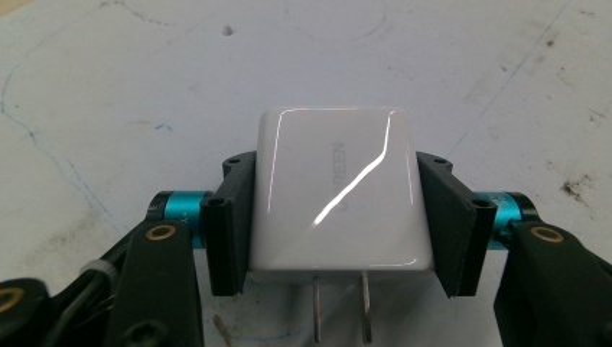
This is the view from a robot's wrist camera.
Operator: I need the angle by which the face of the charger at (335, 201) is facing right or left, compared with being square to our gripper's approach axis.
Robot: left by 1°
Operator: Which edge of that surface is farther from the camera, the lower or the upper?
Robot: upper
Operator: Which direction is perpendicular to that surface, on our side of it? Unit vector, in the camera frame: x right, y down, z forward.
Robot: (-0.01, -0.41, -0.91)
